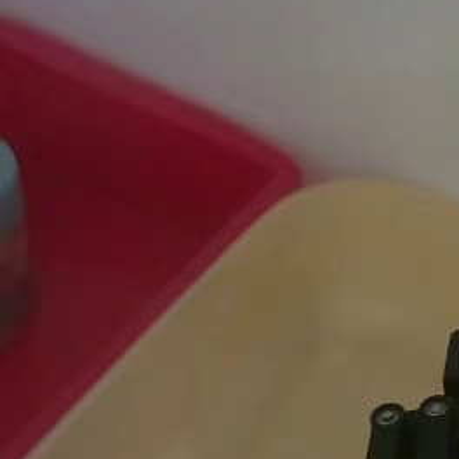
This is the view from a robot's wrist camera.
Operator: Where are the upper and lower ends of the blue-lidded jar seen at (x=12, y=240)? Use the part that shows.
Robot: (x=9, y=141) and (x=15, y=340)
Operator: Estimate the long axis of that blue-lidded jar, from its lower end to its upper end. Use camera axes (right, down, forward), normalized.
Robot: (0.13, -0.72, -0.68)
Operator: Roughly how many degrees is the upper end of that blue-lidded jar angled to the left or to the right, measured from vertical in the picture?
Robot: 2° to the left
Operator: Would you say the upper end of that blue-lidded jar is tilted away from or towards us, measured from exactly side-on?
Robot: towards us
